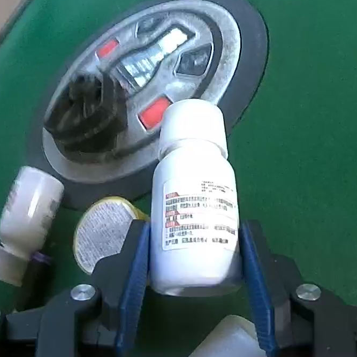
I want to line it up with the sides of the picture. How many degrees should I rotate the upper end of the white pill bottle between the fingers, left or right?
Turn it 1 degree right.
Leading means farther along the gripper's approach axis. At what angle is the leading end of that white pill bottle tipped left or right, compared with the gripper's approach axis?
1 degree left.
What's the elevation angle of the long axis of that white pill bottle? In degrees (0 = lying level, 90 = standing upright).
5 degrees.
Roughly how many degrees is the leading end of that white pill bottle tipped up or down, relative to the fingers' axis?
34 degrees up.
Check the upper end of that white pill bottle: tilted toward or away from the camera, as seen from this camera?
Away.
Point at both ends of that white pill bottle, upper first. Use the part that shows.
(191, 99) and (193, 296)
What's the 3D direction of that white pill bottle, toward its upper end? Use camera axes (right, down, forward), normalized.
[0.02, -0.83, 0.56]
